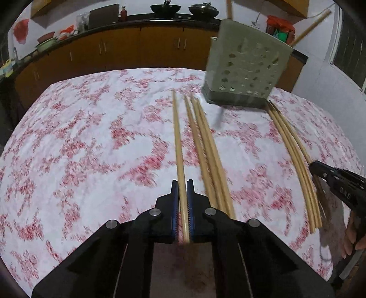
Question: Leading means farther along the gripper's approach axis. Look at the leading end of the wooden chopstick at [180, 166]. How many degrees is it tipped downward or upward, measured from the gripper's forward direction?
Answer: Up by 36 degrees

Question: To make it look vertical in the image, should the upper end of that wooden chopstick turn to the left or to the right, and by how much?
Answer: Turn it right by 5 degrees

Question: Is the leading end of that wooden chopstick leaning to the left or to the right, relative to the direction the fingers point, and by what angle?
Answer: Left by 6 degrees

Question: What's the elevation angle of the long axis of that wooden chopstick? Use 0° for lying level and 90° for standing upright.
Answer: 1 degree

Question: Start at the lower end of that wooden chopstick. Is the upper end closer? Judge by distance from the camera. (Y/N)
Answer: N

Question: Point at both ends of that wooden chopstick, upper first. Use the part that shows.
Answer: [173, 89] and [187, 243]

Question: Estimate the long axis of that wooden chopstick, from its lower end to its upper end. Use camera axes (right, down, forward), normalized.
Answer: (-0.09, -0.78, 0.63)

